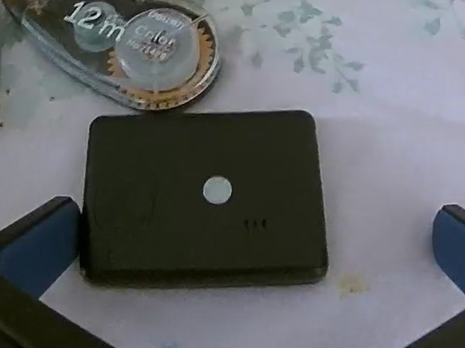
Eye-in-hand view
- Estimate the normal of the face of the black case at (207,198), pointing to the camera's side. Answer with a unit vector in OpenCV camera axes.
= x=-0.03, y=-0.36, z=-0.93
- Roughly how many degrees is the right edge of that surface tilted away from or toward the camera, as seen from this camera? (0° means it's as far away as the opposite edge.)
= Toward the camera by 4 deg
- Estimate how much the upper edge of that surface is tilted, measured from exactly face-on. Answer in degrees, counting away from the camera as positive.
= 19
